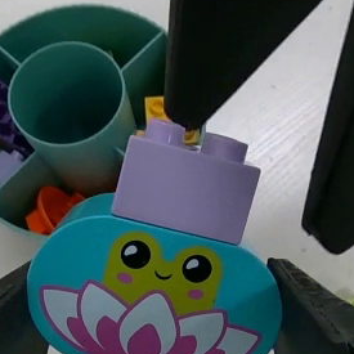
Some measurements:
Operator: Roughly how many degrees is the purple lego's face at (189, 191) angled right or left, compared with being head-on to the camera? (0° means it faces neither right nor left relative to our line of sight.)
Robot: right by 4 degrees
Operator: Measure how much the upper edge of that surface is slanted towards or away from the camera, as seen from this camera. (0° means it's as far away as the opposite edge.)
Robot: towards the camera by 7 degrees
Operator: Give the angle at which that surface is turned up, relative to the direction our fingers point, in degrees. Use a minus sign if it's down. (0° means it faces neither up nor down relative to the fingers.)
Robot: 41
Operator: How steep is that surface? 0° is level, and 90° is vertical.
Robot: 26 degrees
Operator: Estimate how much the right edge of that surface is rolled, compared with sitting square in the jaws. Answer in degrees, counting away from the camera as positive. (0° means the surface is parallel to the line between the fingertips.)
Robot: 3
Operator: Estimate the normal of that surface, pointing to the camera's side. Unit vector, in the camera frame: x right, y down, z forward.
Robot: [0.05, 0.10, -0.99]
